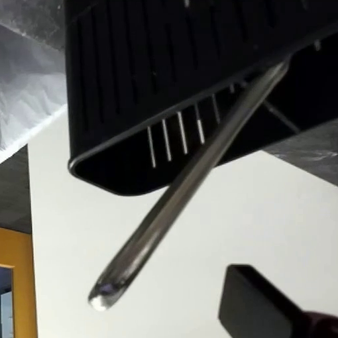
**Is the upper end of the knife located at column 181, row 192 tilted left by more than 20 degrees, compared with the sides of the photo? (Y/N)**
N

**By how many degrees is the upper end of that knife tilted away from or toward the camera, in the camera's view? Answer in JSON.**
{"direction": "away", "degrees": 24}

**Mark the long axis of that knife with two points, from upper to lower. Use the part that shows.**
column 284, row 56 and column 93, row 307

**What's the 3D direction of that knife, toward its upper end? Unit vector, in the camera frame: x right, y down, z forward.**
(0.54, -0.74, 0.40)

